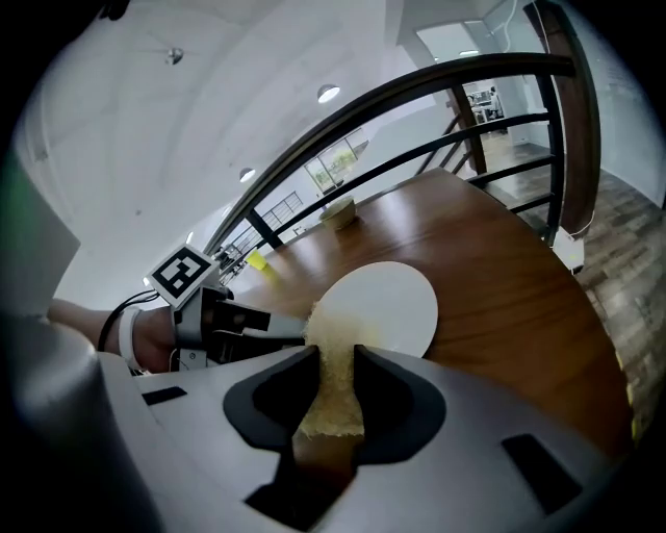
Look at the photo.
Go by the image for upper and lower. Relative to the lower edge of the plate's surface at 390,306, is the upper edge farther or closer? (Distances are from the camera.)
Farther
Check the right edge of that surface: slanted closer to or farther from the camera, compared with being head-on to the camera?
Closer
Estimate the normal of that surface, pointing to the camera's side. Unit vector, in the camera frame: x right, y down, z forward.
(-0.55, -0.69, -0.47)
